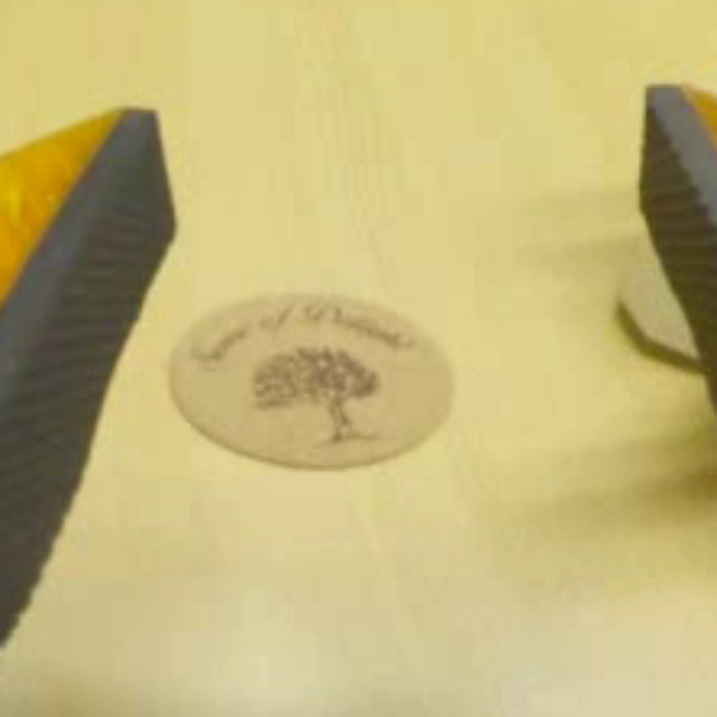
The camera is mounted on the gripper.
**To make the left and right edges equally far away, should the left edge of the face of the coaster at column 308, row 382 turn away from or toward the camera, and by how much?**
turn it 4 deg away from the camera

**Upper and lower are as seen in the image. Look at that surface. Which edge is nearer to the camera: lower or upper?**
lower

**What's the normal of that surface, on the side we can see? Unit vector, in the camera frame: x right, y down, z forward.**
x=0.09, y=-0.58, z=-0.81

